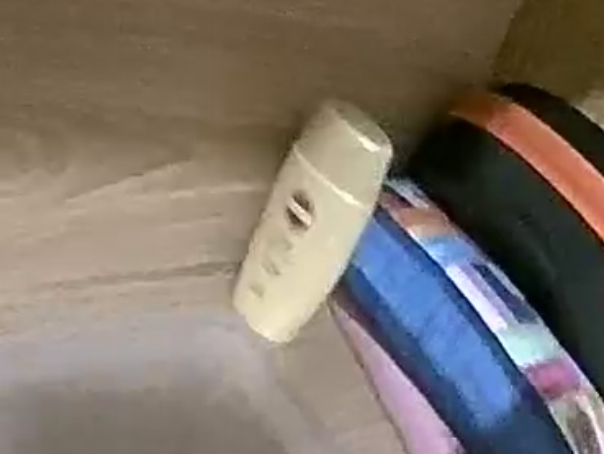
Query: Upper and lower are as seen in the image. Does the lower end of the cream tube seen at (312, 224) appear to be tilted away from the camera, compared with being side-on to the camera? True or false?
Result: True
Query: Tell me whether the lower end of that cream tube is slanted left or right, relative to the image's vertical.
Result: Left
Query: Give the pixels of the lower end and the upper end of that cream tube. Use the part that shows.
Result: (257, 336) and (361, 110)
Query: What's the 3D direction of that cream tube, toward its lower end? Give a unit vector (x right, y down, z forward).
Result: (-0.41, 0.81, 0.42)
